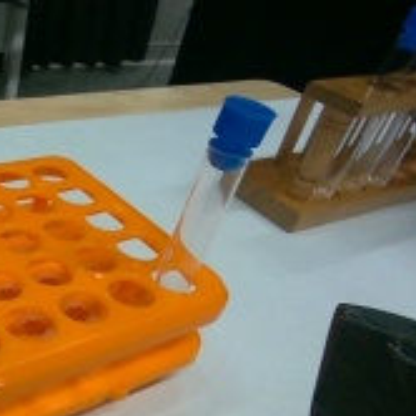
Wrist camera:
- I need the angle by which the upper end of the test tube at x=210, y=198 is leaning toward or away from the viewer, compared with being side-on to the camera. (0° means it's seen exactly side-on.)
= 25° toward
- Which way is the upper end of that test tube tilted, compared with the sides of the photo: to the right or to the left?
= Right
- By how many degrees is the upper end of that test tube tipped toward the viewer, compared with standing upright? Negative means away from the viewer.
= 0
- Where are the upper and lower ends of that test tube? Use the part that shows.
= x=253, y=99 and x=170, y=288
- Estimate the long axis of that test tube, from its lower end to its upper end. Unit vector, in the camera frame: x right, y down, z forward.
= [0.33, -0.84, -0.43]
